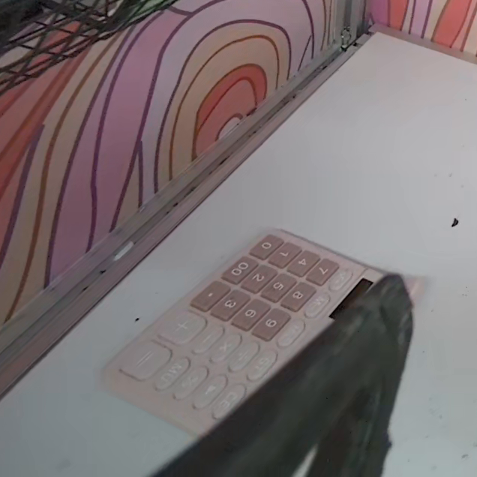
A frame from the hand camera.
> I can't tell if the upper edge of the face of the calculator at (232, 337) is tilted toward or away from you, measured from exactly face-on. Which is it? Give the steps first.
Normal (right, down, forward): x=-0.18, y=-0.68, z=-0.71
Result: away
